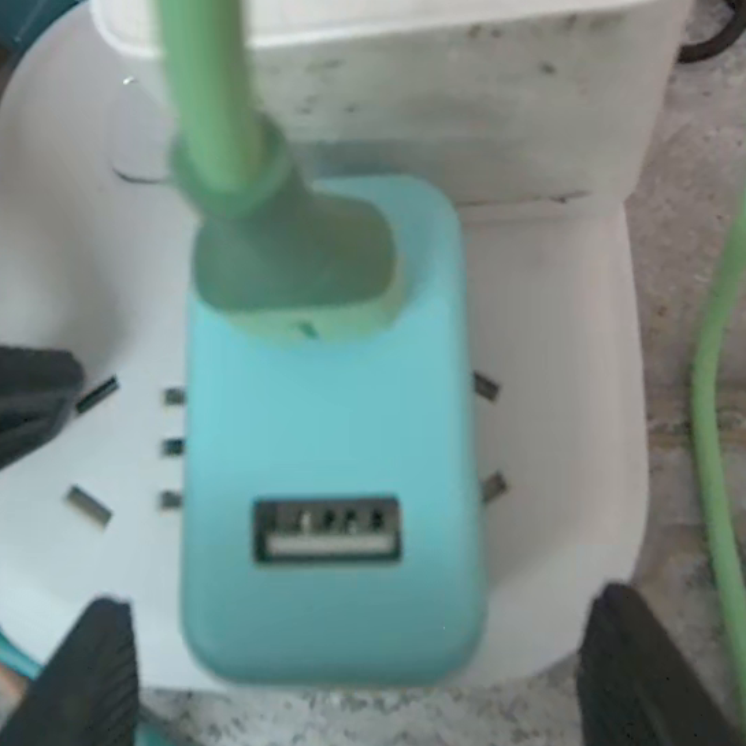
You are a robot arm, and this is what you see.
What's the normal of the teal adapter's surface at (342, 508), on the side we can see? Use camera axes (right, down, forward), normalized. (-0.11, -0.06, -0.99)
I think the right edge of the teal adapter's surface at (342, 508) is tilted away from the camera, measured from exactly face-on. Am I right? no
